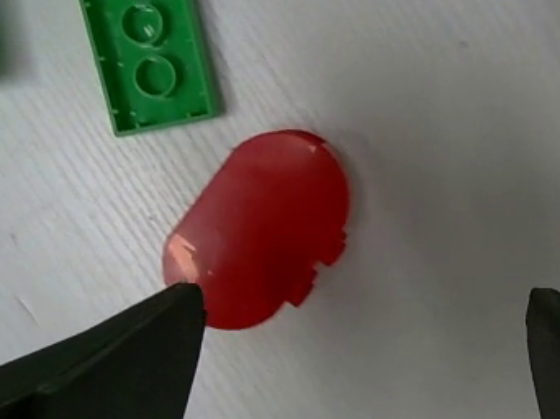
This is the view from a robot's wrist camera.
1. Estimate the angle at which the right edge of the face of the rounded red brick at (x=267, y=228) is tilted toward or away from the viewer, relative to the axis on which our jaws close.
5 degrees away.
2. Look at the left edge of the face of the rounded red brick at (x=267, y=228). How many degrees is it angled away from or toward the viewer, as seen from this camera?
6 degrees away.
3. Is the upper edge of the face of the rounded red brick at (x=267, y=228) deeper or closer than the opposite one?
Closer.
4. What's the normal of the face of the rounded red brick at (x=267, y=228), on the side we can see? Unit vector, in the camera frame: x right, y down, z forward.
(-0.09, 0.15, -0.98)
